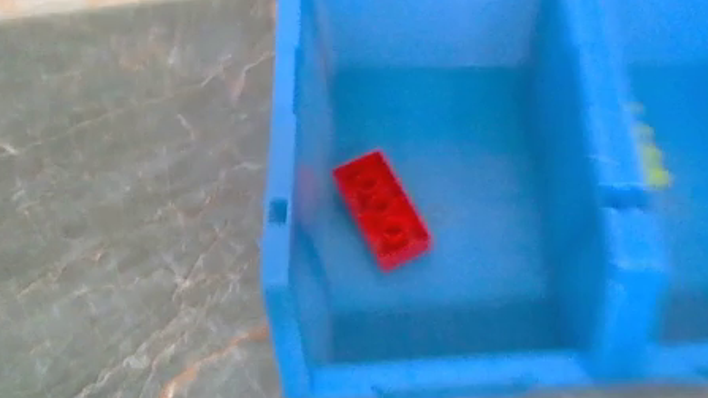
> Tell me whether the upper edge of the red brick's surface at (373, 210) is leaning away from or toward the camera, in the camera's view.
away from the camera
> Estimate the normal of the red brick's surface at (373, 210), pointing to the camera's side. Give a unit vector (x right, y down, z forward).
[-0.11, -0.38, -0.92]
